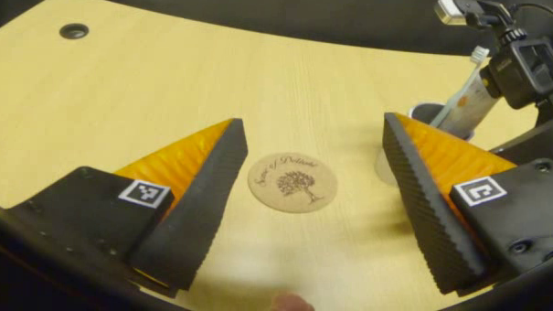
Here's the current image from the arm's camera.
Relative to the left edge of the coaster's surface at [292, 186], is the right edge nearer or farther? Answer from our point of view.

farther

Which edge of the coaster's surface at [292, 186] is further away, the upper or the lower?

upper

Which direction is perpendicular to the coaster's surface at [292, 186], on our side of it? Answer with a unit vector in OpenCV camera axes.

(0.14, -0.52, -0.84)

